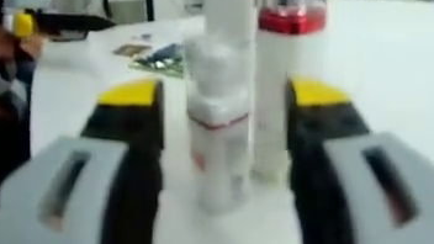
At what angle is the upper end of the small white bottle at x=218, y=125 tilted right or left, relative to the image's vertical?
Left by 4°

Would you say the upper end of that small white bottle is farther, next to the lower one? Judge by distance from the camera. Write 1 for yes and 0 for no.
0

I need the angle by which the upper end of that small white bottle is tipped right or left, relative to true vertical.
Left by 1°

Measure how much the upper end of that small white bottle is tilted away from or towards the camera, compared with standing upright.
Away from the camera by 8°

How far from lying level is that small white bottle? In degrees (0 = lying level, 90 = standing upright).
82°

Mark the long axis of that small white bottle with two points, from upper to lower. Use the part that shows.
x=213, y=36 and x=225, y=212

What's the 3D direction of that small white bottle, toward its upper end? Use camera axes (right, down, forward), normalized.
x=-0.05, y=-0.89, z=-0.46

